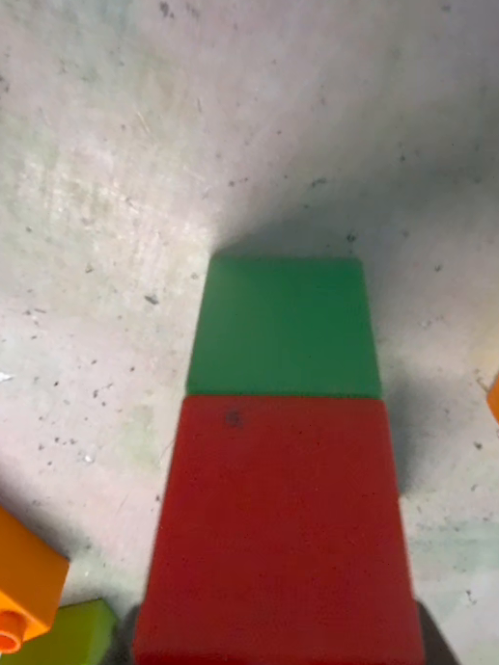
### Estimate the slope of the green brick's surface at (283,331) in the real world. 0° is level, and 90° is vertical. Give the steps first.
Normal (right, down, forward): [-0.02, -0.79, -0.62]
Up: [-0.05, 0.60, -0.80]
Result: 89°

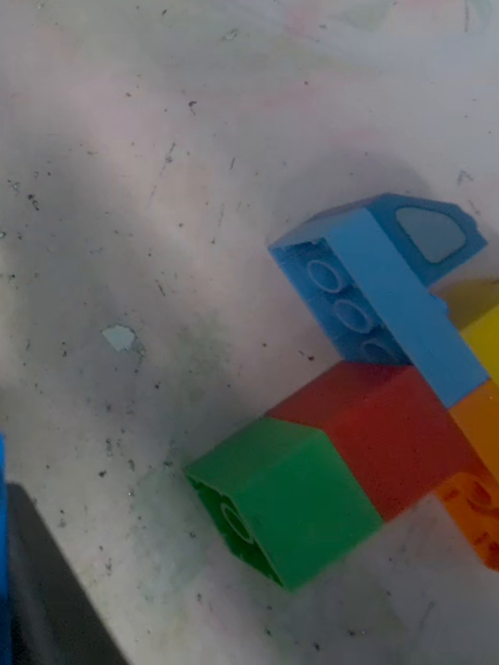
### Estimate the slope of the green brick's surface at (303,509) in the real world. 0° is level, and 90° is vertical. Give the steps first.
Normal (right, down, forward): [0.54, -0.02, -0.84]
Up: [0.53, -0.04, -0.85]
Result: 1°

